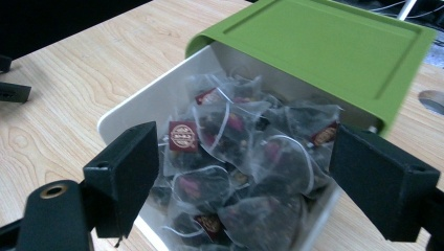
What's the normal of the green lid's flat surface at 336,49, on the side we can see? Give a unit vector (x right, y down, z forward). [-0.01, -0.65, -0.76]
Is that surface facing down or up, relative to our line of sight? Up.
